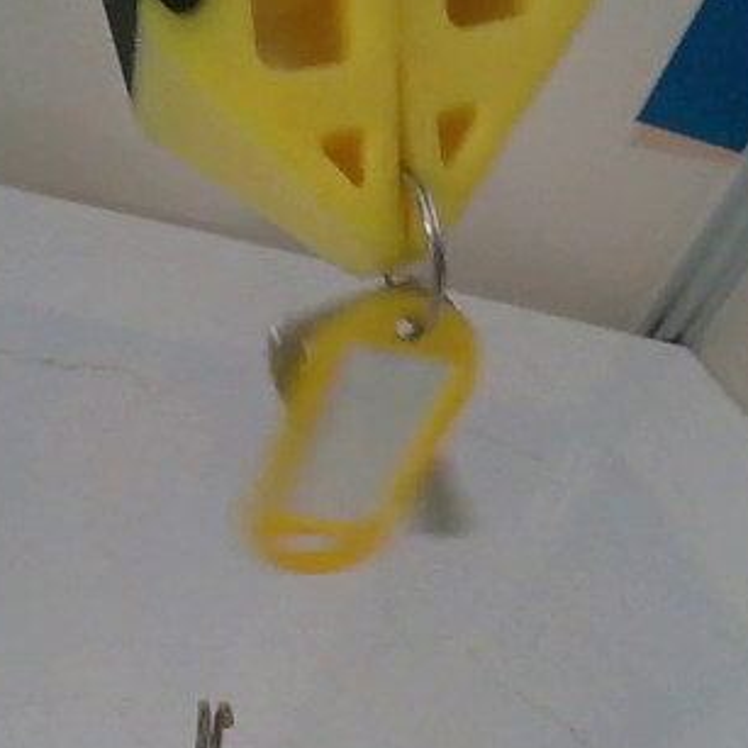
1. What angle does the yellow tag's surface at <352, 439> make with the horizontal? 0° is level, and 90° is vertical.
88 deg
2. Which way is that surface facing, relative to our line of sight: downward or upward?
Down
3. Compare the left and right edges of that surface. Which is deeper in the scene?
Right
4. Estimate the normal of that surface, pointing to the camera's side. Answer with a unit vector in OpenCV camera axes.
(0.14, 0.49, -0.86)
